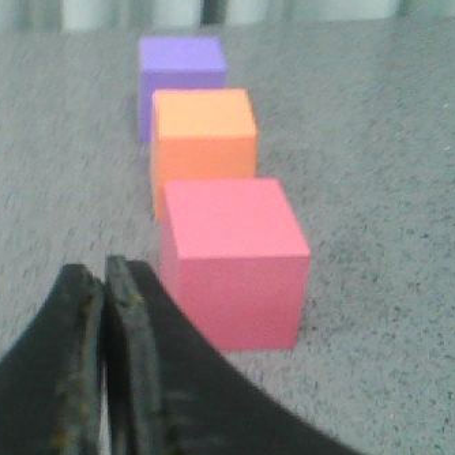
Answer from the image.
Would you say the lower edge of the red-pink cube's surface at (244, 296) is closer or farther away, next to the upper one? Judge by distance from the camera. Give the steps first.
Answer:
Normal (right, down, forward): [0.17, 0.61, -0.77]
Result: Farther away.
